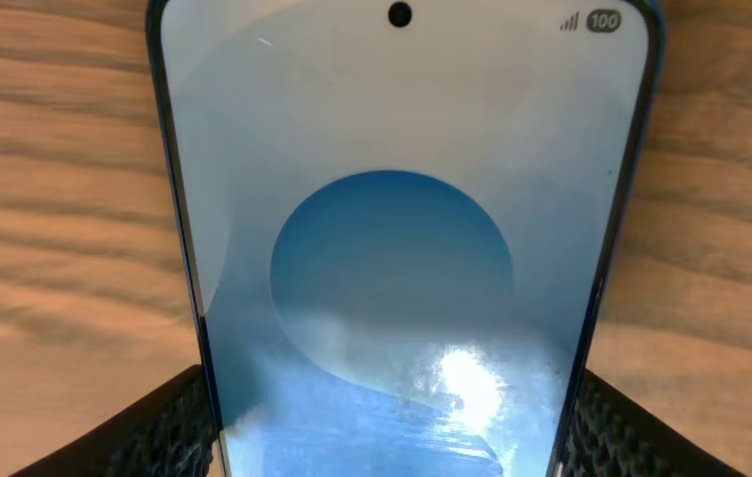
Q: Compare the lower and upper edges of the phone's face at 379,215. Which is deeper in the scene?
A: Lower
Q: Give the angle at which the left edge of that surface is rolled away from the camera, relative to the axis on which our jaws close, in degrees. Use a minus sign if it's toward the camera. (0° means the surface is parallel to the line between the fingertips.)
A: 2
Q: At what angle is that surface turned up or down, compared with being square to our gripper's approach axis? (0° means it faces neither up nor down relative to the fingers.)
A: 4° up
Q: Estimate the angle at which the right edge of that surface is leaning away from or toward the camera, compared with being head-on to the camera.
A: 4° toward
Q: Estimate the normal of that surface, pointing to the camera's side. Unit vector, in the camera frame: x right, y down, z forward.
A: x=-0.08, y=0.38, z=-0.92
